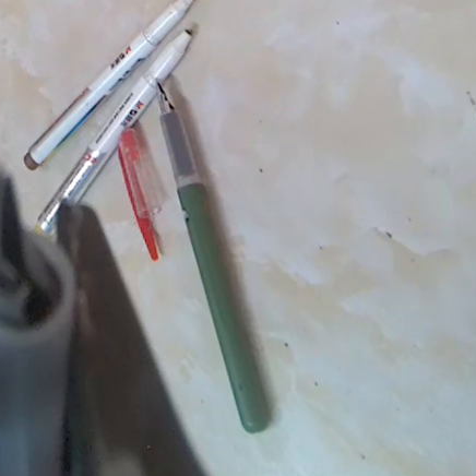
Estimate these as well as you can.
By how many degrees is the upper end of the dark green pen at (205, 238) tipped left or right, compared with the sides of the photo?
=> 16° left
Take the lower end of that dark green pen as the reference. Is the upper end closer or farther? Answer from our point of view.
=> farther
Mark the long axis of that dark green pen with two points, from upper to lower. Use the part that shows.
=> (161, 80) and (260, 431)
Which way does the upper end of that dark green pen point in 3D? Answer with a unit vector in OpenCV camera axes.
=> [-0.27, -0.95, 0.17]
